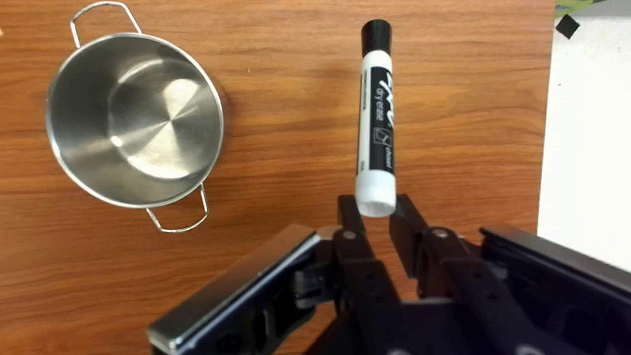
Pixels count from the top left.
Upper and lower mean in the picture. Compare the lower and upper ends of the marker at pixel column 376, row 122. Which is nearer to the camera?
The lower end.
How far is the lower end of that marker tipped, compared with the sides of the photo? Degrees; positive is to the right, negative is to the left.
-1
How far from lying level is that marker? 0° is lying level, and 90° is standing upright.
38°.
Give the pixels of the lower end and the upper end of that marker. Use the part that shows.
column 375, row 216 and column 378, row 19
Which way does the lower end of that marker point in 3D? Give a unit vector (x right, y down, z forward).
(-0.09, 0.89, -0.45)
